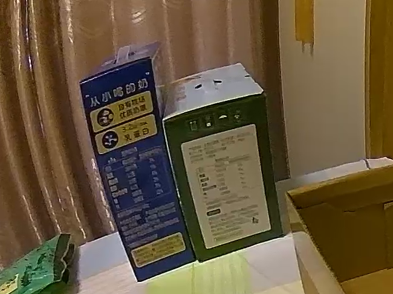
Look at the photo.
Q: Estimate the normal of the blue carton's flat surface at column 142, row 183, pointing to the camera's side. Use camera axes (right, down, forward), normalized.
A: (0.05, 0.29, -0.96)
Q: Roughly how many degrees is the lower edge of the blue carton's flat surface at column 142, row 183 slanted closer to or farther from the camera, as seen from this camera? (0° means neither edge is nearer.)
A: Farther from the camera by 21 degrees
